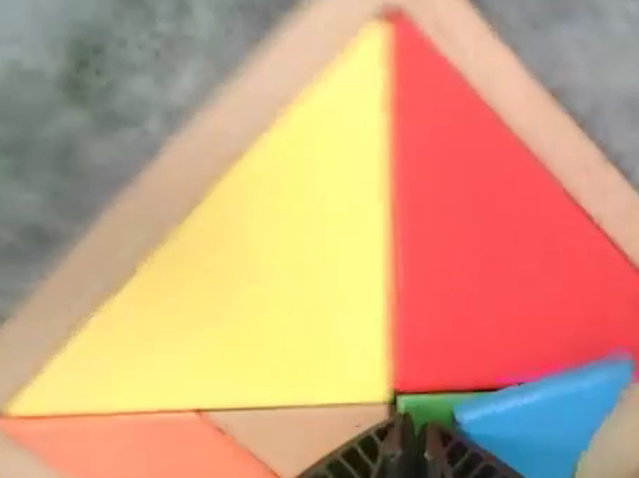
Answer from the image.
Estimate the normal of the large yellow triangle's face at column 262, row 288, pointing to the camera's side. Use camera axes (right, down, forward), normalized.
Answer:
x=-0.10, y=0.02, z=-0.99
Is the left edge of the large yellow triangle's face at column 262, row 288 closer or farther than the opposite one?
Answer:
Farther
